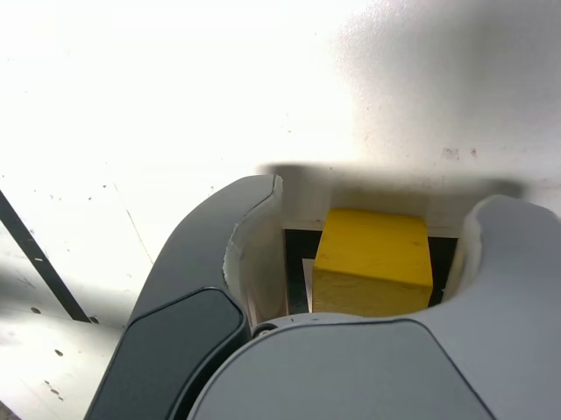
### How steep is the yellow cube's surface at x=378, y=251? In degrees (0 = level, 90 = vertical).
88°.

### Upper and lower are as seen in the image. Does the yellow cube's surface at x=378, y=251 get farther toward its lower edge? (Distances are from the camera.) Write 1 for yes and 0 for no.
0

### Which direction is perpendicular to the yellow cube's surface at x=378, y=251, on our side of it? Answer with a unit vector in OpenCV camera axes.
x=-0.01, y=-0.84, z=-0.54

